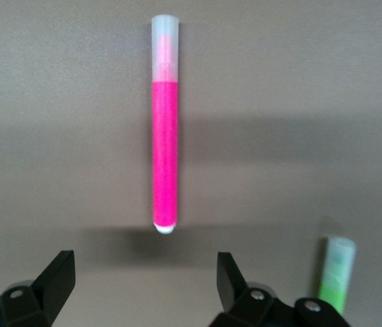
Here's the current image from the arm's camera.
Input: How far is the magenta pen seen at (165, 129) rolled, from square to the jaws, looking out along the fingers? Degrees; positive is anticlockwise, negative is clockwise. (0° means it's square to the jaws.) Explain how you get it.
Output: Ends: lower (165, 233); upper (165, 15)
Axis, upper to lower (right, down, forward): (-0.01, 0.99, 0.17)
Fingers: (-0.10, -0.11, 0.99)
Result: -1
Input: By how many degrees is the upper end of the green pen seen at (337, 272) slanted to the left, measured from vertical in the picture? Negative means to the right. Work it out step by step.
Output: Ends: upper (343, 237); lower (330, 310)
Result: -10
